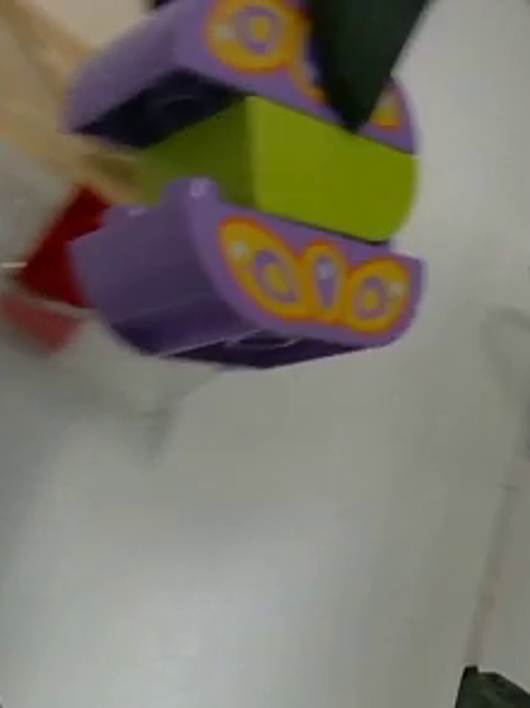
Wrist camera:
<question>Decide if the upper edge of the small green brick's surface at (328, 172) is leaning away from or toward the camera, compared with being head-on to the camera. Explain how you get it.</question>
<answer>Normal (right, down, forward): (0.70, -0.14, -0.70)
Result: away</answer>
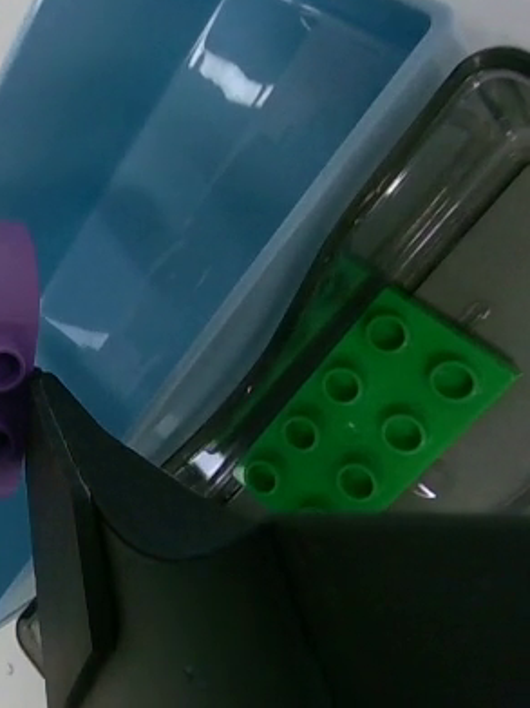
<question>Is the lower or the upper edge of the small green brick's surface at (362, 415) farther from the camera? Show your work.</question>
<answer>Normal (right, down, forward): (-0.32, 0.12, -0.94)
Result: lower</answer>
